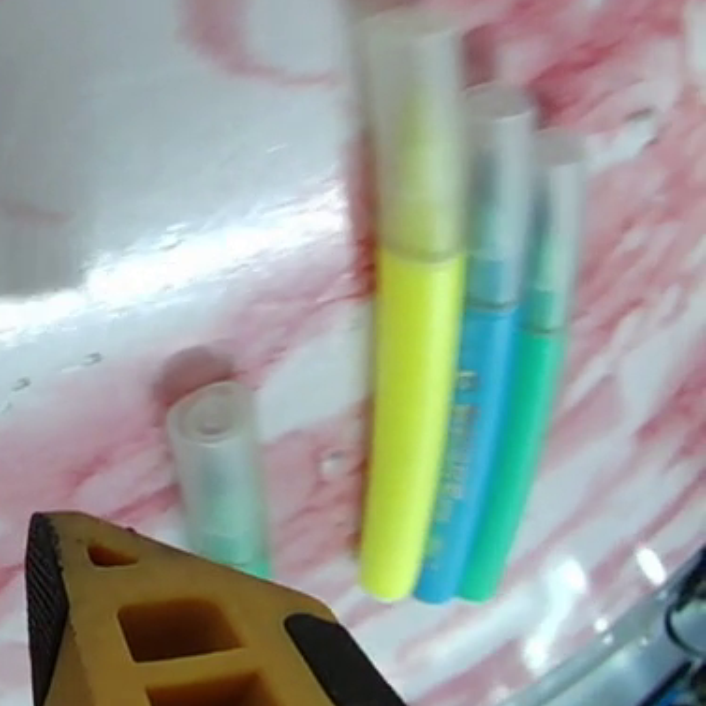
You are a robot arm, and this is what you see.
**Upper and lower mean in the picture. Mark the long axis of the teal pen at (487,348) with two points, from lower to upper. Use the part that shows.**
(432,602) and (498,85)

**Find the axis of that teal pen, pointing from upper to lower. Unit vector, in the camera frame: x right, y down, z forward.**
(0.02, 0.79, 0.61)

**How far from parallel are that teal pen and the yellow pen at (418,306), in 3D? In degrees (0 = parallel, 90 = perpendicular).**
0°

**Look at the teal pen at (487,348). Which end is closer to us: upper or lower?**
the upper end

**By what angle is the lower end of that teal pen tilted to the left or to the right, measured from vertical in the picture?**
7° to the left

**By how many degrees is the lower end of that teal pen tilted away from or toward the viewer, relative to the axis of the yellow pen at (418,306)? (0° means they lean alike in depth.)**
0°

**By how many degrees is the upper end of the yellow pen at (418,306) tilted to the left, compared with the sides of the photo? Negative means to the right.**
-3

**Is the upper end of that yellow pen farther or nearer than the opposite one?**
nearer

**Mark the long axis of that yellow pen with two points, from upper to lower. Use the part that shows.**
(407,9) and (380,598)

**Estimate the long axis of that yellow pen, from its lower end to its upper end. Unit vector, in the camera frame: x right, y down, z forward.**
(-0.02, -0.80, -0.60)

